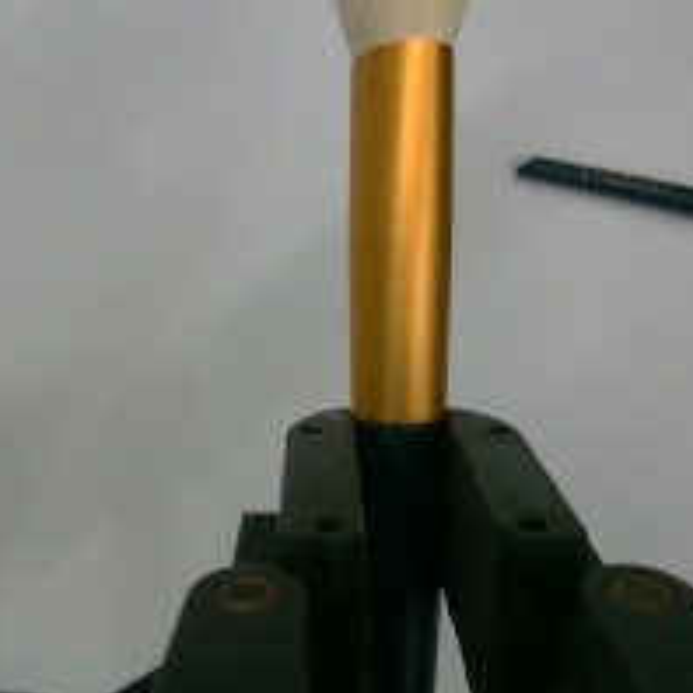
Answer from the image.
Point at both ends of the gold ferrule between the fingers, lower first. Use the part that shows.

(400, 421) and (398, 41)

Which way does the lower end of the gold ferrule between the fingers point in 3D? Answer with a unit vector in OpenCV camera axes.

[0.02, 1.00, 0.07]

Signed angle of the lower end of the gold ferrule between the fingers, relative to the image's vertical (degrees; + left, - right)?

0

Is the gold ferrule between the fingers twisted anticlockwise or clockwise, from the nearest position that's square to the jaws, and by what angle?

anticlockwise by 1 deg

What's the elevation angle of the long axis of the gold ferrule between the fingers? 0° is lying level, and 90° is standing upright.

18 deg

